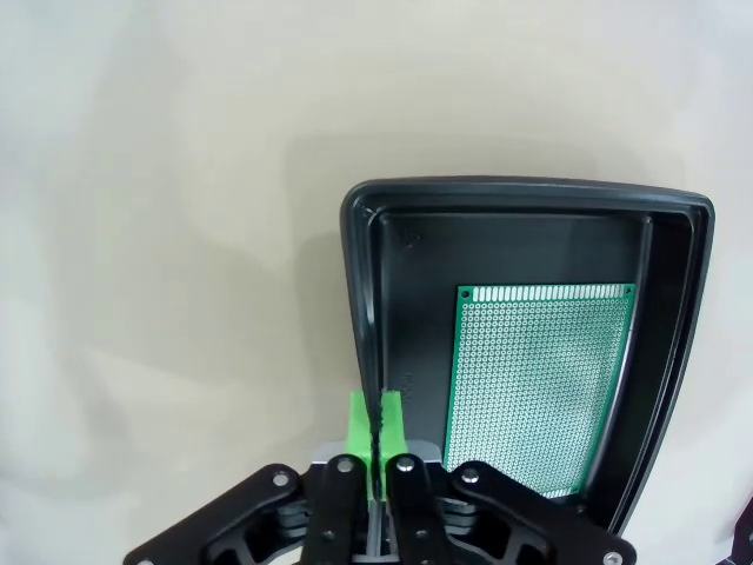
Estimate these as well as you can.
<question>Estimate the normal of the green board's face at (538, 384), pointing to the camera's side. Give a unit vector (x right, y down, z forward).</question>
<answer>[0.05, 0.30, -0.95]</answer>
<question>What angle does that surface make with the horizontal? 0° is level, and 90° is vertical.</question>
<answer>0°</answer>
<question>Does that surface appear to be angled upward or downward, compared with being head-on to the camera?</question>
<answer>down</answer>
